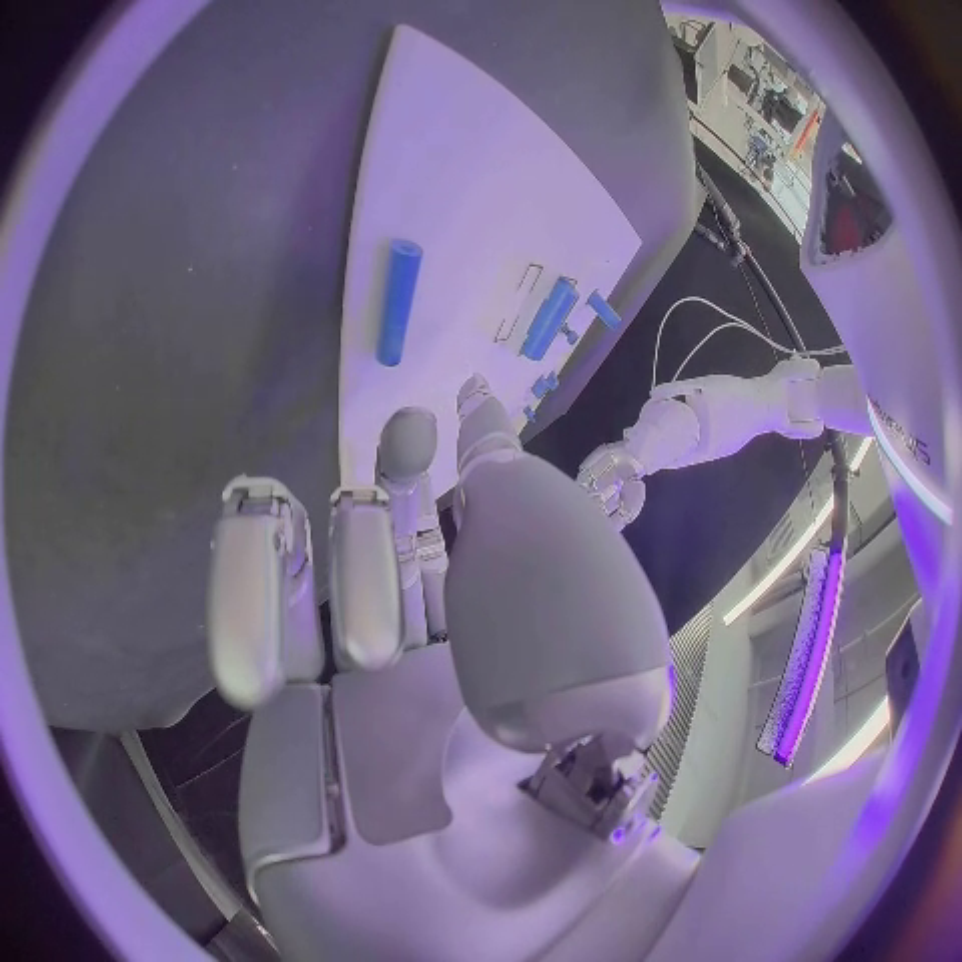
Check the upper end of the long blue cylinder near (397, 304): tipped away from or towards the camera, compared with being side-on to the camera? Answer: towards
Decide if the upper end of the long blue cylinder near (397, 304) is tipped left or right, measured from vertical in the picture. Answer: right
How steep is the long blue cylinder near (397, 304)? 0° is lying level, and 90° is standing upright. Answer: 1 deg
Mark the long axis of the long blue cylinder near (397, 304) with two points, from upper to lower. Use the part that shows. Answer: (408, 241) and (388, 366)
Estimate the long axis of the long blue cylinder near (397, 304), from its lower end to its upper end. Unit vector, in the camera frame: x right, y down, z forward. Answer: x=0.36, y=-0.54, z=-0.76
